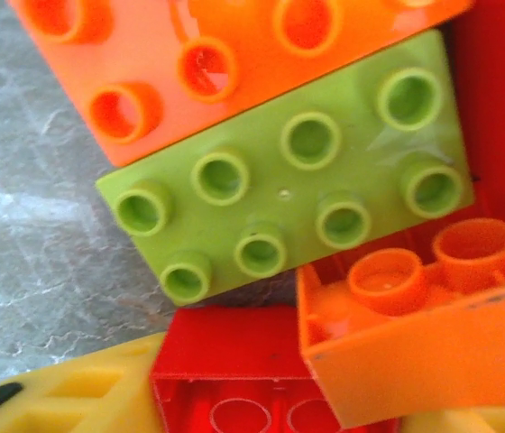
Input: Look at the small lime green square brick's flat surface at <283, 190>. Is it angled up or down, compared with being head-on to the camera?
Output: down
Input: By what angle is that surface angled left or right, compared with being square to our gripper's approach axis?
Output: 1° left
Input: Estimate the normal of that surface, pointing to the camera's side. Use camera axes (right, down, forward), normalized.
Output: [-0.09, 0.40, -0.91]
